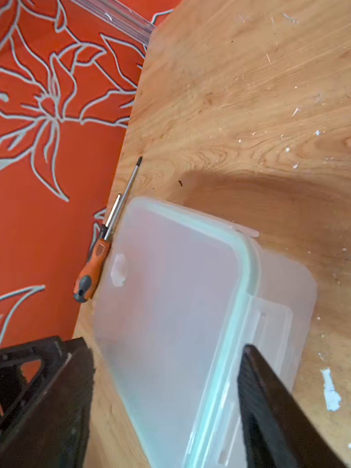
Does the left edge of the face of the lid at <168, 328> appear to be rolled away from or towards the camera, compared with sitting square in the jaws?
away
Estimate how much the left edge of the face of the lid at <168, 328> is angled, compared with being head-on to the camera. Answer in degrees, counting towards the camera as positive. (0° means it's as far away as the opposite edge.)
-57
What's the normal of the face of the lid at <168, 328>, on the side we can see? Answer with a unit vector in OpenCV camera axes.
x=-0.82, y=-0.24, z=-0.52
